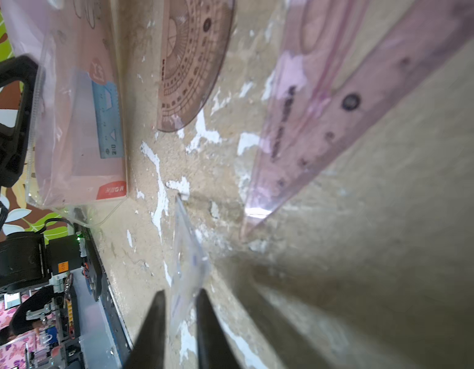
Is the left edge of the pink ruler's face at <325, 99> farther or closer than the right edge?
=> Farther.
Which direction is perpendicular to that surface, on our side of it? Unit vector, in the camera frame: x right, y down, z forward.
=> (-0.64, 0.11, -0.76)
